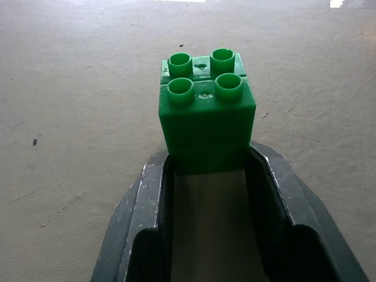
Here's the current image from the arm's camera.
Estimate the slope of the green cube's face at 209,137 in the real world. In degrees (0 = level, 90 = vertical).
83°

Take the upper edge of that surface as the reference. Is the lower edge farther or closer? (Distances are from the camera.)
farther

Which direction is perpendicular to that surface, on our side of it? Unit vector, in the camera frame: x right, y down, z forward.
x=0.00, y=0.67, z=-0.74

